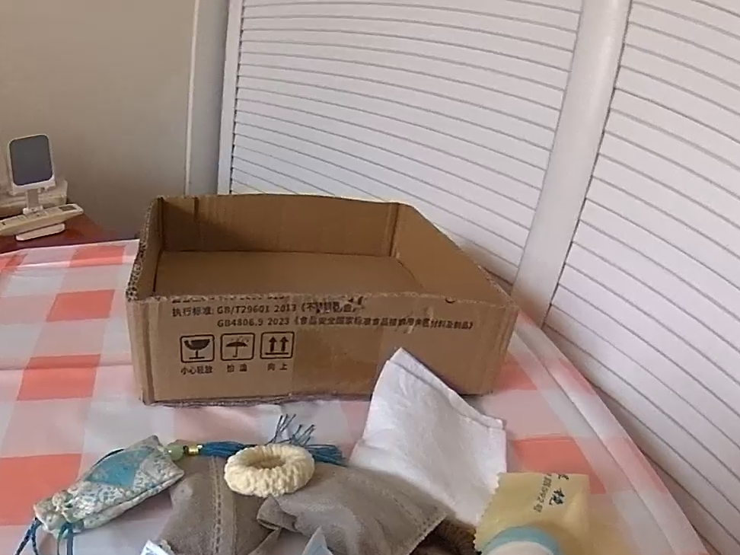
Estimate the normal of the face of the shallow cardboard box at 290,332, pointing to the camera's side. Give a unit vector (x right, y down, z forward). [0.28, 0.41, -0.87]
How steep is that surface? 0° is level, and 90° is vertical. 90°
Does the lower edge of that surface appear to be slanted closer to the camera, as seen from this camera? no
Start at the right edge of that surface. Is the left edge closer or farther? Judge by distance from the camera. closer
